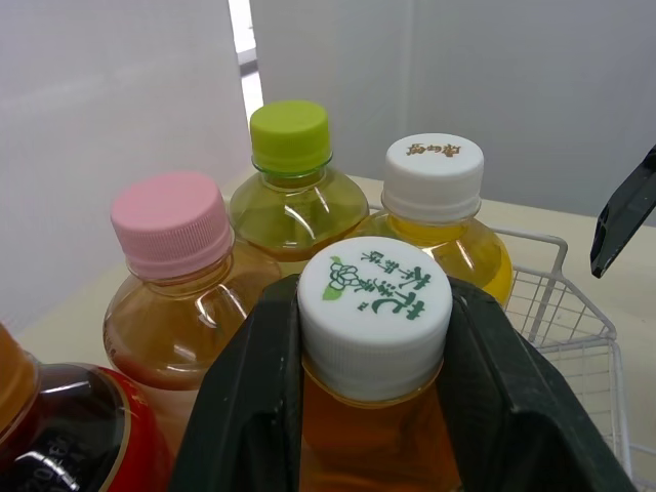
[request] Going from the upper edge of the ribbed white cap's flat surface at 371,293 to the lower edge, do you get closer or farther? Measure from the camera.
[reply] Closer.
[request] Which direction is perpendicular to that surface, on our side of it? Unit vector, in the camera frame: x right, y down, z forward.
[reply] [-0.04, -0.78, -0.62]
